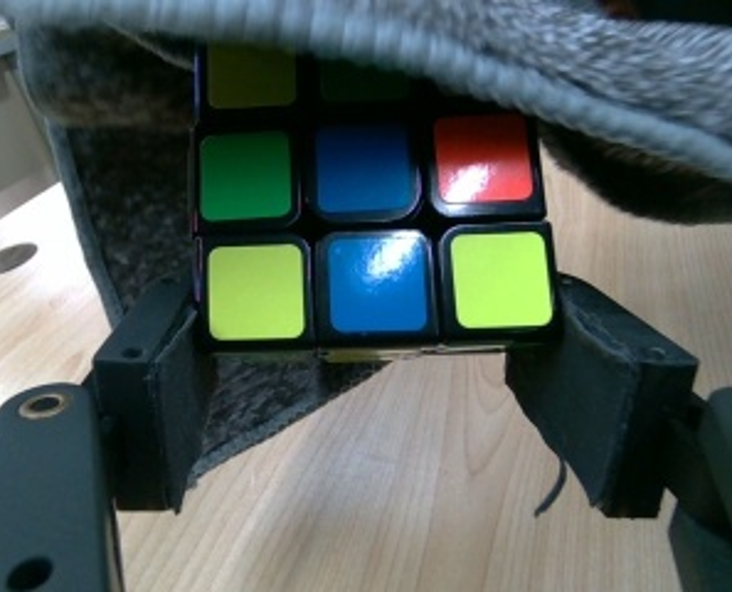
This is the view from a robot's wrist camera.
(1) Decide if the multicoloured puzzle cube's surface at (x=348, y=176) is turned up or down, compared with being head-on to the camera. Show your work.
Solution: Normal (right, down, forward): x=0.07, y=-0.10, z=-0.99
Result: up
